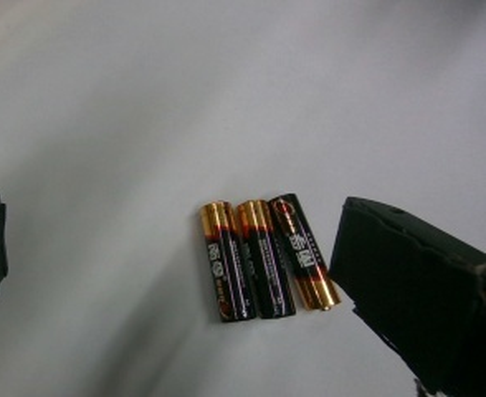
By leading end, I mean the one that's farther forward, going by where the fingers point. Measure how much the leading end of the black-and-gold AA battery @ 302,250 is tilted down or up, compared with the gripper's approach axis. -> Up by 56 degrees.
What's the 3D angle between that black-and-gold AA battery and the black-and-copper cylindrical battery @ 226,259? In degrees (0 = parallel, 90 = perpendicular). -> 6 degrees.
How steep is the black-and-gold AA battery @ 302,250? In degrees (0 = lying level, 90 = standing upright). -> 2 degrees.
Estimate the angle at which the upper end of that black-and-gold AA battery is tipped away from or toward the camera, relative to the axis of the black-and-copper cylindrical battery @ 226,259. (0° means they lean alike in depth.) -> Toward by 4 degrees.
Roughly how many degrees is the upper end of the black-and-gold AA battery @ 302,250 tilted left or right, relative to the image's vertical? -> Left by 20 degrees.
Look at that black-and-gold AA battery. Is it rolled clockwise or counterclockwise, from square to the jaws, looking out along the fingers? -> Counterclockwise.
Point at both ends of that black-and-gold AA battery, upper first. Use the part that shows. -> 282,195 and 323,310
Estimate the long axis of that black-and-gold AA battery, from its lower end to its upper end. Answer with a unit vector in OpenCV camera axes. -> [-0.30, -0.93, 0.20]
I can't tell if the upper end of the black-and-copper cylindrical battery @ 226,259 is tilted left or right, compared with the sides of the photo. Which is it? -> Left.
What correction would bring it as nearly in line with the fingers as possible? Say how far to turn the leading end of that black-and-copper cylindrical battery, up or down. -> Turn it down by 54 degrees.
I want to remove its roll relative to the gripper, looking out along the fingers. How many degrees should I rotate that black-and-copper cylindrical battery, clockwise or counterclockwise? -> Turn it clockwise by 9 degrees.
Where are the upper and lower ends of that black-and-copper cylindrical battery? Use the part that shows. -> 214,202 and 239,320
